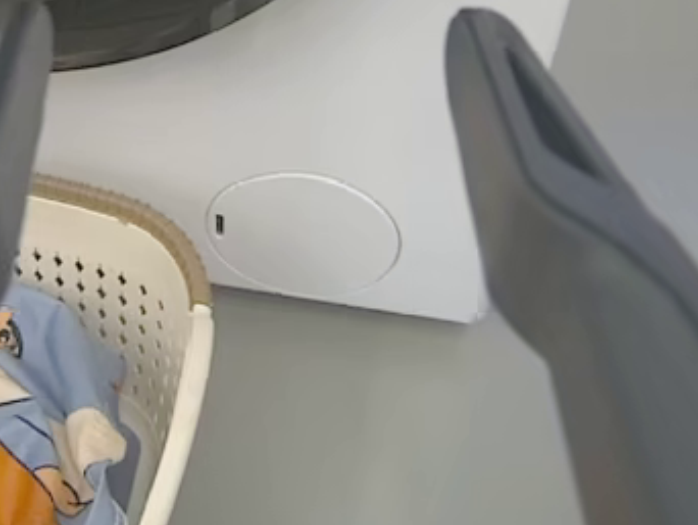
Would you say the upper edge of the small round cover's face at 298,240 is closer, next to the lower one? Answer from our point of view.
yep

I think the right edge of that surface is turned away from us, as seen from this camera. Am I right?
nope

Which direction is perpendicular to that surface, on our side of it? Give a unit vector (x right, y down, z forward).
(-0.08, 0.81, -0.59)

